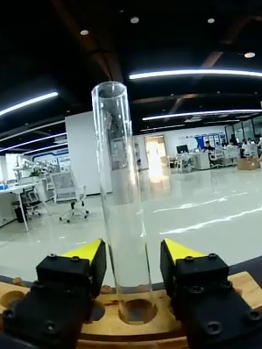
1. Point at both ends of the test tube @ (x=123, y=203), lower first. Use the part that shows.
(x=140, y=323) and (x=111, y=81)
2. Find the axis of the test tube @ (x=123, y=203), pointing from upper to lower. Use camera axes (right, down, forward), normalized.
x=0.11, y=0.99, z=-0.09
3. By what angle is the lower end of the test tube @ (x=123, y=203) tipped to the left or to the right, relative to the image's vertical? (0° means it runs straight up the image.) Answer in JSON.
{"direction": "right", "degrees": 7}
